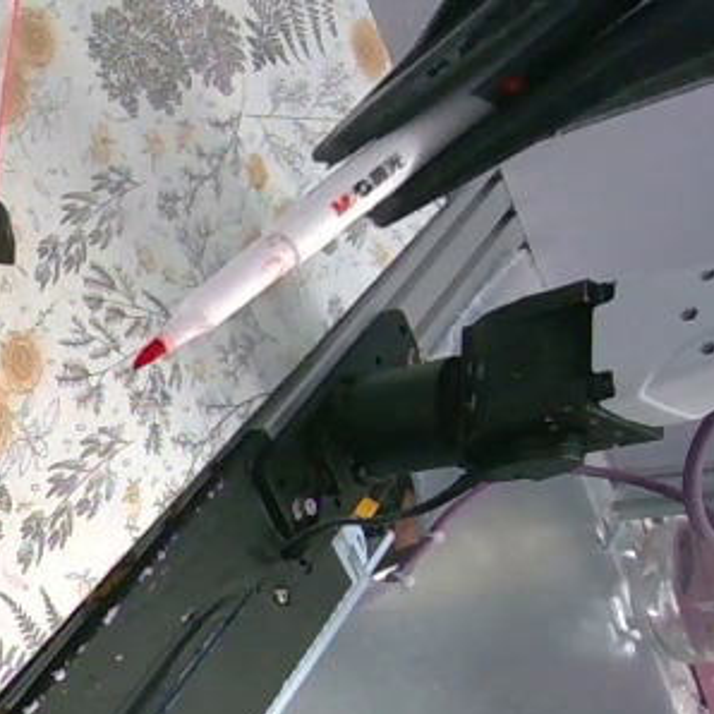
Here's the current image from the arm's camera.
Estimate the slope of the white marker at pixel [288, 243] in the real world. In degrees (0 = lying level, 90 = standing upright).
36 degrees
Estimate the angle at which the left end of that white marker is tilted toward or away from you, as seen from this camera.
22 degrees toward me
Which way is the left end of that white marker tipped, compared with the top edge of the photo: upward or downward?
downward
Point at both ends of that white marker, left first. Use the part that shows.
[135, 367] and [475, 91]
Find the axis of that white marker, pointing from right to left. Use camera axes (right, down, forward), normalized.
x=-0.71, y=0.61, z=-0.35
